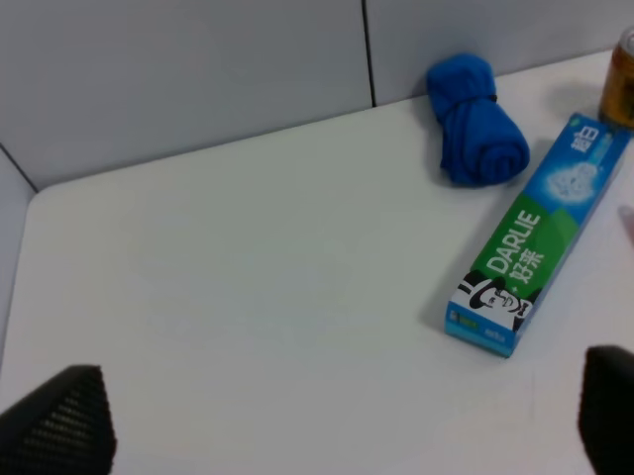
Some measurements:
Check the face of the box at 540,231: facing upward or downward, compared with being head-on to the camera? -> up
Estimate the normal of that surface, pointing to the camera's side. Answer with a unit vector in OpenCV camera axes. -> x=-0.13, y=-0.58, z=-0.80
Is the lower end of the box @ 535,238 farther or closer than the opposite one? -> closer
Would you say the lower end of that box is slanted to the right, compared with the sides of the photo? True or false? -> false
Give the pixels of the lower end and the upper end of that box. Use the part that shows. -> 468,347 and 607,121
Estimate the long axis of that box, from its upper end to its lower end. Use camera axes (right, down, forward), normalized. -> x=-0.58, y=0.71, z=-0.41
